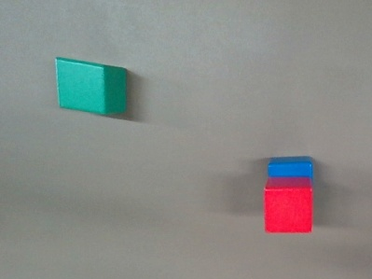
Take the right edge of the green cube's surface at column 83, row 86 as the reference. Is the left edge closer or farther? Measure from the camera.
Farther.
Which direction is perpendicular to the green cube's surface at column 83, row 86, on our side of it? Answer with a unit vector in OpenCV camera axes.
[-0.30, 0.10, -0.95]
